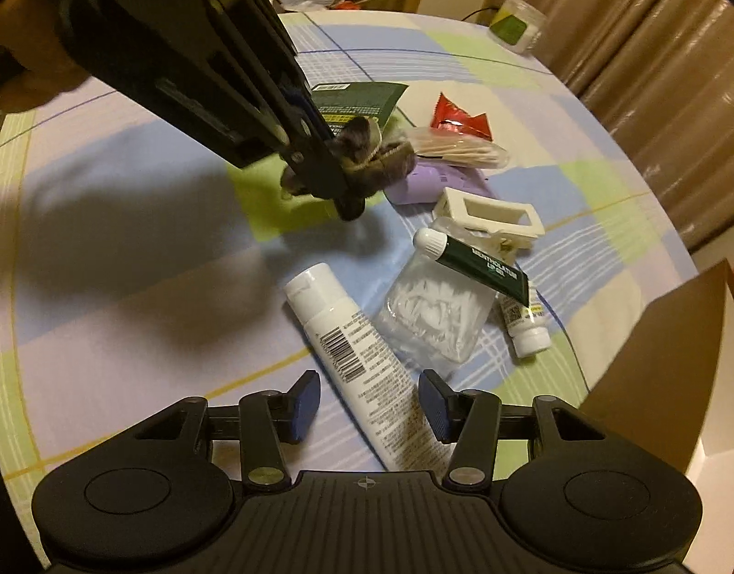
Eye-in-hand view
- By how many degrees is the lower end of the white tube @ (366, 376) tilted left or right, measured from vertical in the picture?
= 31 degrees right
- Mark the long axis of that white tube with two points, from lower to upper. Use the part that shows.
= (430, 480) and (304, 270)
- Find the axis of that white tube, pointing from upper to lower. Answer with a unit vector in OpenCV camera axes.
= (0.50, 0.86, -0.04)
